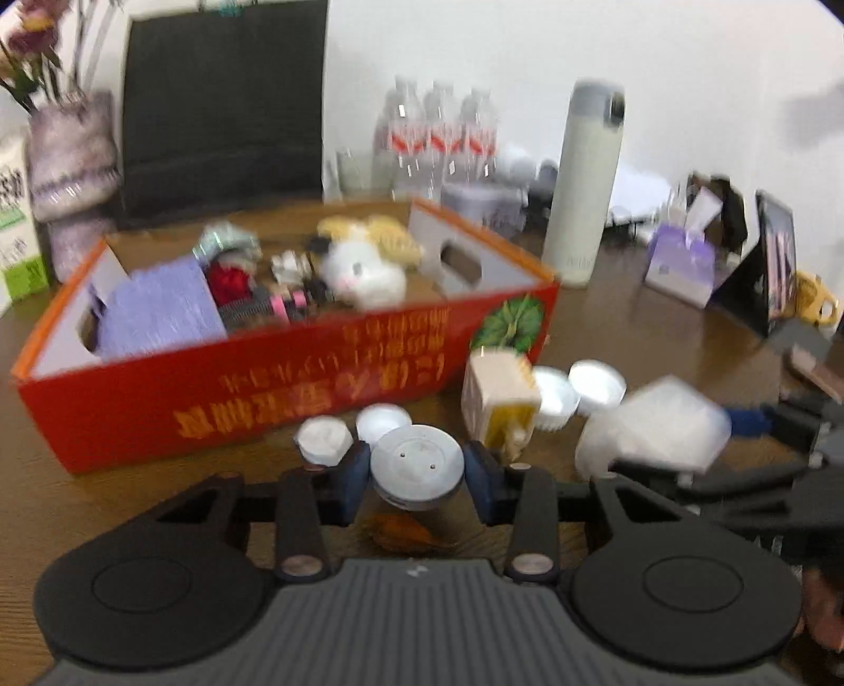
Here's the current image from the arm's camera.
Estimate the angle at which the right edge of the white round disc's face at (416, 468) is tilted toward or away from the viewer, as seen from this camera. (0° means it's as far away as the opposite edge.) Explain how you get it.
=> Normal (right, down, forward): [0.05, -0.74, -0.67]
Result: away by 3 deg
